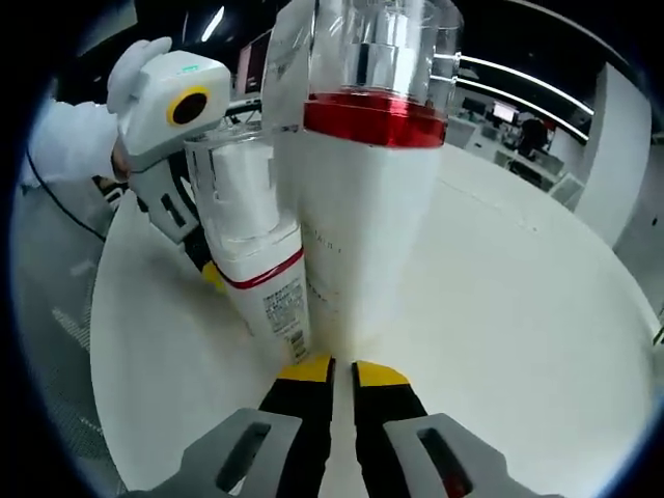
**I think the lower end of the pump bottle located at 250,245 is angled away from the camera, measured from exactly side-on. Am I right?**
Yes

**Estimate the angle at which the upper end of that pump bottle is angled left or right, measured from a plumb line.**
Left by 5 deg

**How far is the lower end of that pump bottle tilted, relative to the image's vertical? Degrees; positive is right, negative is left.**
19

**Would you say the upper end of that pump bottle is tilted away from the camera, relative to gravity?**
Yes

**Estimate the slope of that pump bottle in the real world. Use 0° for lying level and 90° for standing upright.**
79 deg

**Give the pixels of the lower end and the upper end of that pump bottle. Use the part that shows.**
300,361 and 219,125

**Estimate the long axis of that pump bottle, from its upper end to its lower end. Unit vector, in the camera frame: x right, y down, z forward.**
x=0.11, y=0.83, z=0.55

